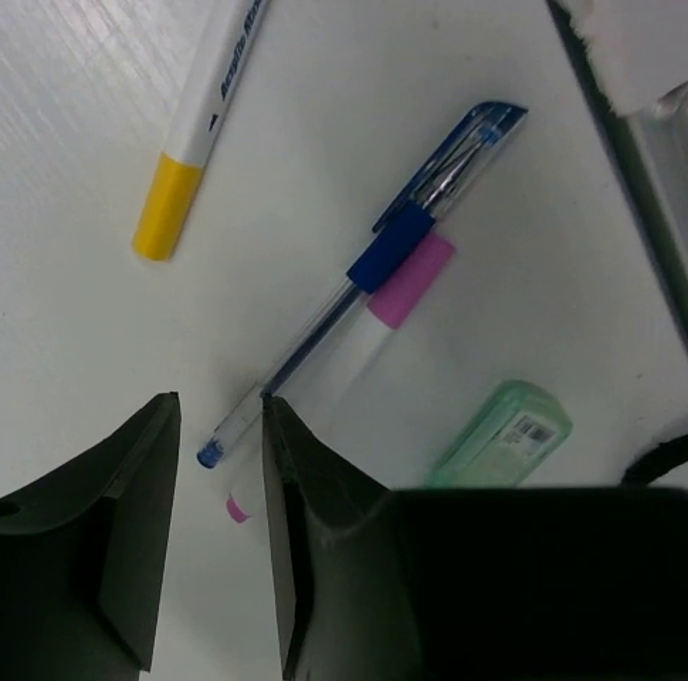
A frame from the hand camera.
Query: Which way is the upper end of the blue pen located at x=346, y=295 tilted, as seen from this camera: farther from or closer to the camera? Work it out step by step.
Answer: Ends: upper x=513, y=100; lower x=201, y=464
Axis, lower to upper (right, down, forward): x=0.63, y=-0.72, z=-0.27
Result: Closer.
